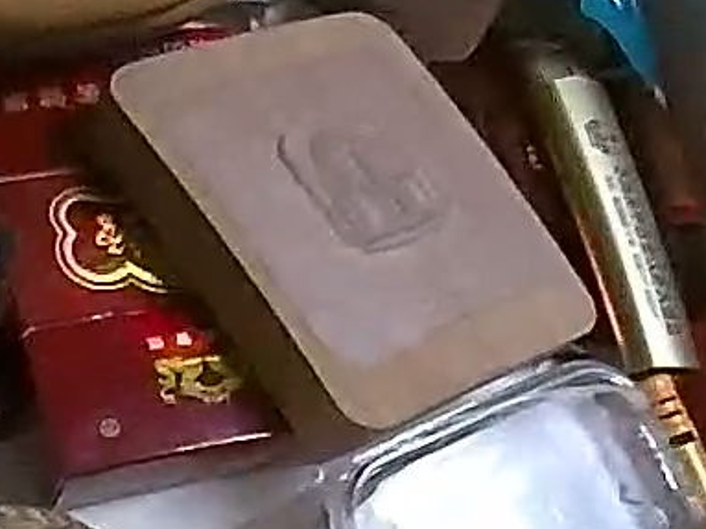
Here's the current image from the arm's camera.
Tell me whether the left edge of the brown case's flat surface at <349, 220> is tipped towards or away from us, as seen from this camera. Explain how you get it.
Normal (right, down, forward): x=0.43, y=-0.45, z=-0.78
Result: towards
